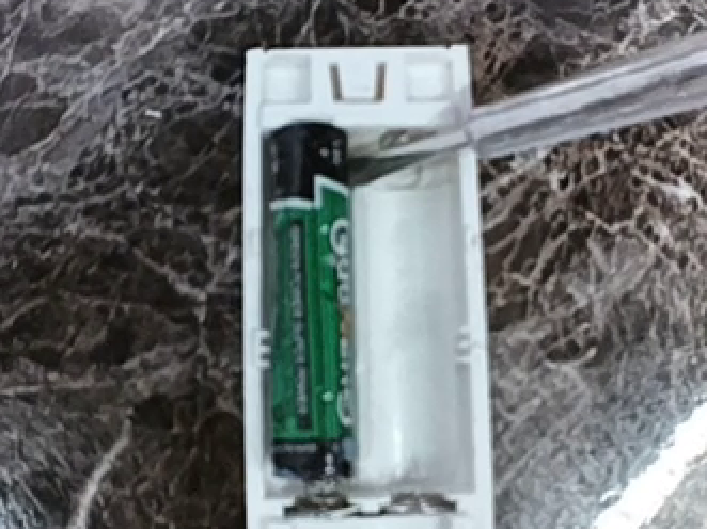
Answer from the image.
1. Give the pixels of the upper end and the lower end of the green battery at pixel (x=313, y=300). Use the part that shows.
(x=316, y=122) and (x=311, y=478)
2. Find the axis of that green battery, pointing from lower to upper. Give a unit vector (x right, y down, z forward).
[0.00, -0.98, 0.22]
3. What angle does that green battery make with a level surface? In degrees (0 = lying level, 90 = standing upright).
3°
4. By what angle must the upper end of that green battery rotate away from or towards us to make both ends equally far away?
turn it towards us by 10°
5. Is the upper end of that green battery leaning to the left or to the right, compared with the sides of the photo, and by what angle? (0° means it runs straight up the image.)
right by 1°
